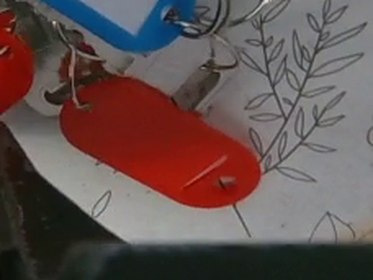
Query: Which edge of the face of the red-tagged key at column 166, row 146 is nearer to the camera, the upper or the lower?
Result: upper
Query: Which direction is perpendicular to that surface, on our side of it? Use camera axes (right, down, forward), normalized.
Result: (0.11, 0.55, -0.82)
